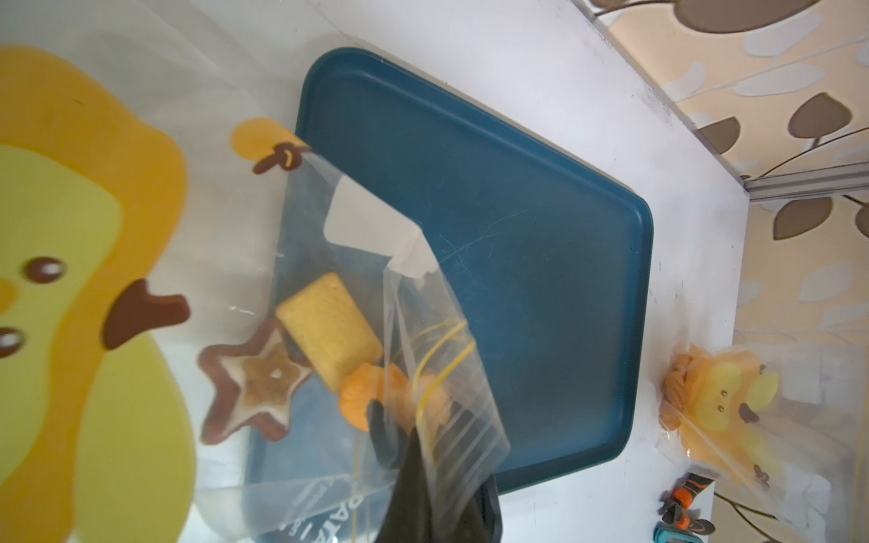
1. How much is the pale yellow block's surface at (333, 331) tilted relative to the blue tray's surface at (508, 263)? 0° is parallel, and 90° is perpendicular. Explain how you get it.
Normal (right, down, forward): [0.19, -0.15, -0.97]
Other normal: [0.51, 0.05, -0.86]
Result: 23 degrees
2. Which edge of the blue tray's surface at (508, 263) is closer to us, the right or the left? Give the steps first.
Normal (right, down, forward): [0.51, 0.05, -0.86]
Result: Left
